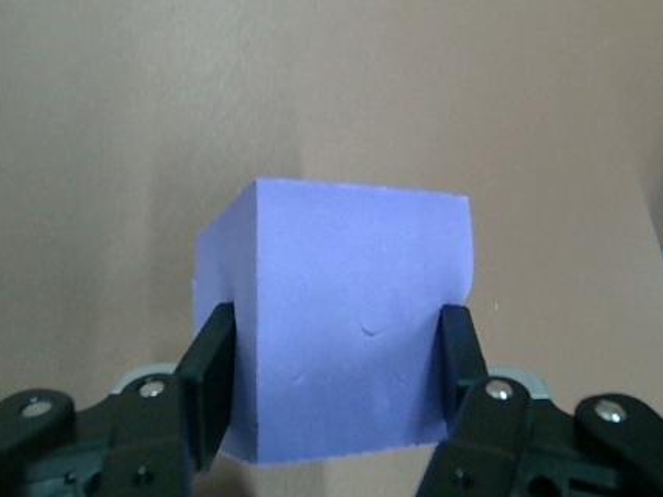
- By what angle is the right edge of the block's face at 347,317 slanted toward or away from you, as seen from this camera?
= Away by 24°.
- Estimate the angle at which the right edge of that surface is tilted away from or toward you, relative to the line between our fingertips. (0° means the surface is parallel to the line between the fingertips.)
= Away by 27°.
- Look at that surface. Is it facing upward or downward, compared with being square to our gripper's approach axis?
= Up.
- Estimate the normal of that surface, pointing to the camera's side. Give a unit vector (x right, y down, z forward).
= (0.38, -0.14, -0.91)
